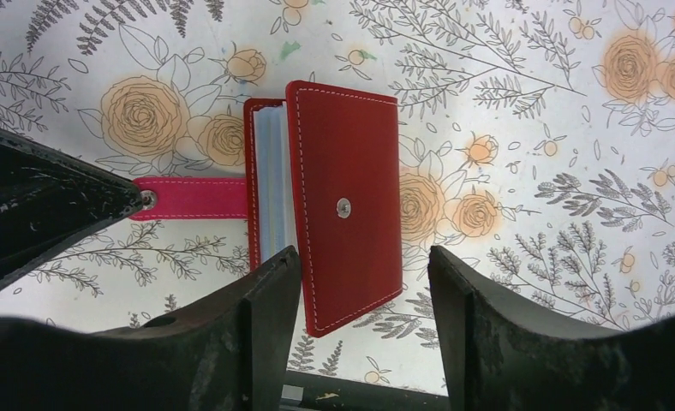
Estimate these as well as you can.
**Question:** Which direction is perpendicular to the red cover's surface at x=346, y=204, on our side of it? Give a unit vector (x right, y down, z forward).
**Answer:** (0.65, 0.00, -0.76)

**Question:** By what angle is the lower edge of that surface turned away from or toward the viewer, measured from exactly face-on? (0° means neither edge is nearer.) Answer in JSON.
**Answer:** {"direction": "none", "degrees": 0}

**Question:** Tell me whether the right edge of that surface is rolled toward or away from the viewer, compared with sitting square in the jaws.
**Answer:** away

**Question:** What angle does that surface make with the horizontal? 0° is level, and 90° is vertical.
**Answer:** 34 degrees

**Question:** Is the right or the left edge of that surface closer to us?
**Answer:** left

